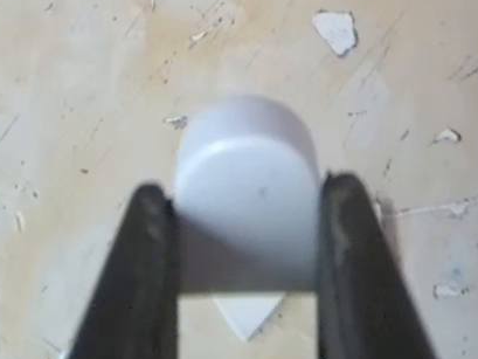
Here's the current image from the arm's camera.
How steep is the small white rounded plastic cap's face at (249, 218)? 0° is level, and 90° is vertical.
38 degrees

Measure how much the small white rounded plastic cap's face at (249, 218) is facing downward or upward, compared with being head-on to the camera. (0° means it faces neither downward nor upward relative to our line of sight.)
Down by 33 degrees

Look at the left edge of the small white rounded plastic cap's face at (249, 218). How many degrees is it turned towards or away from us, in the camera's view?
Towards by 7 degrees

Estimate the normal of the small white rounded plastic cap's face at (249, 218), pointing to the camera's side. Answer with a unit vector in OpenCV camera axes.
[0.09, 0.52, -0.85]

